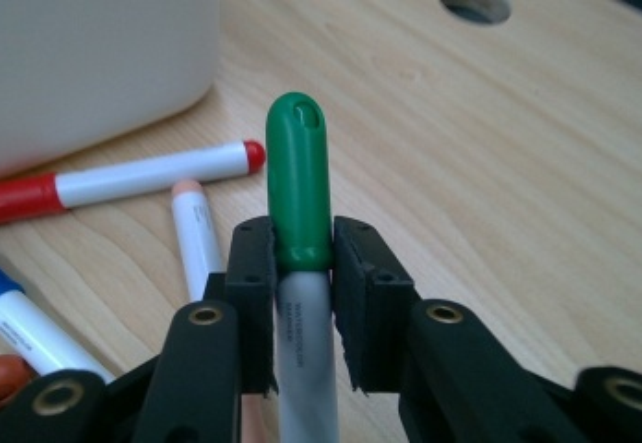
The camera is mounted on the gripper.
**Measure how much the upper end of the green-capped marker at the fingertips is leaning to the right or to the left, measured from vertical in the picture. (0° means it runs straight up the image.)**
1 degree to the left

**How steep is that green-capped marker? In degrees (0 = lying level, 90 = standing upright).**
21 degrees

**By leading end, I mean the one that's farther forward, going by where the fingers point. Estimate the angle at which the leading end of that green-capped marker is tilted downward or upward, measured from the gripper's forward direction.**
65 degrees upward

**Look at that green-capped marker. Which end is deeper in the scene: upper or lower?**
the upper end

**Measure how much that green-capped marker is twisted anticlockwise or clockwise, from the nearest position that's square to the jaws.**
1 degree anticlockwise

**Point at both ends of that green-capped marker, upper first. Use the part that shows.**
(297,92) and (300,270)

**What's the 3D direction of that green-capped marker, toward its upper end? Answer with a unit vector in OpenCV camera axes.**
[-0.02, -0.99, 0.13]

